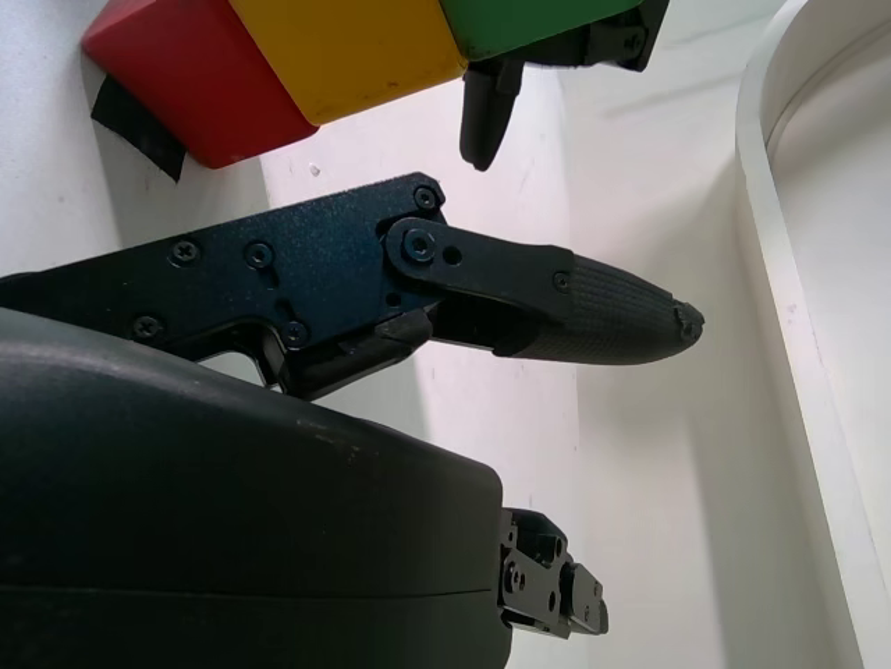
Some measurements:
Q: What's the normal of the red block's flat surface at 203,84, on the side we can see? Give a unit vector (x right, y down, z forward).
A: x=-0.10, y=0.83, z=-0.55
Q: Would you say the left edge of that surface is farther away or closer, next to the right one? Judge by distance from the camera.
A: Farther away
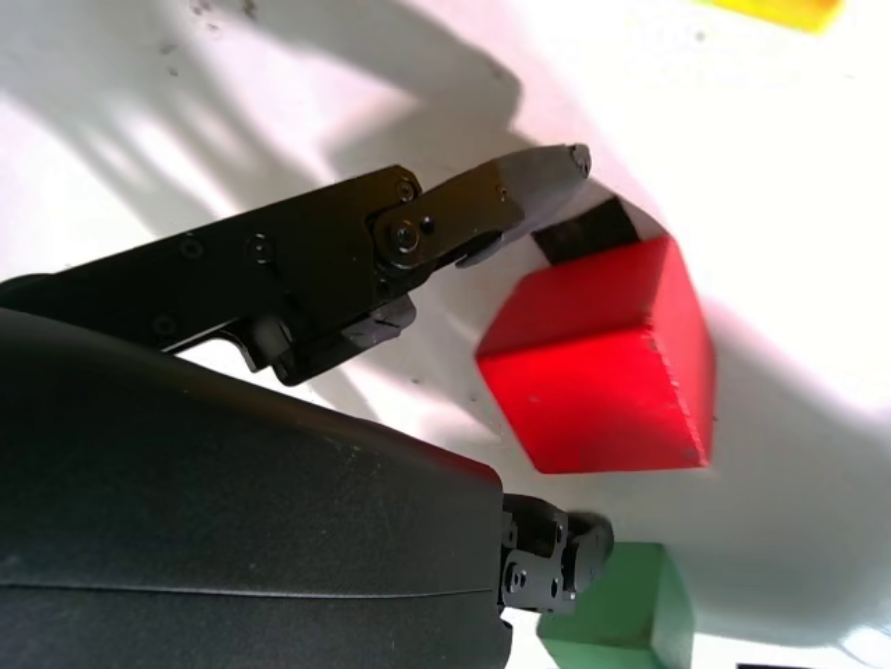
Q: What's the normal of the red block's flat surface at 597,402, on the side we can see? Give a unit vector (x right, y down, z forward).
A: x=-0.38, y=0.58, z=-0.72
